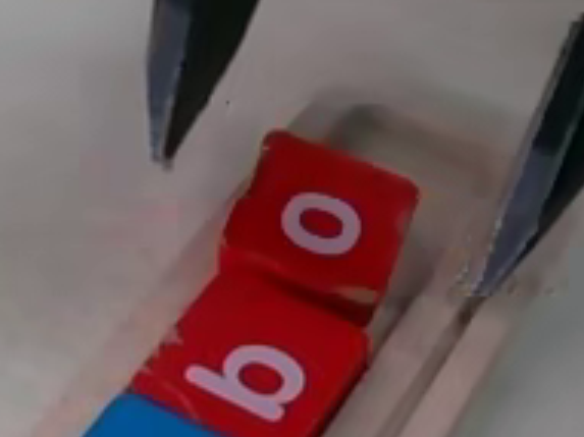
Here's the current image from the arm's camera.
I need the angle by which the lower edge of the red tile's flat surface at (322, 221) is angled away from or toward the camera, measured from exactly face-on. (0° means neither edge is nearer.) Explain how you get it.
Normal (right, down, forward): x=0.03, y=-0.56, z=-0.83
Result: 34° toward the camera
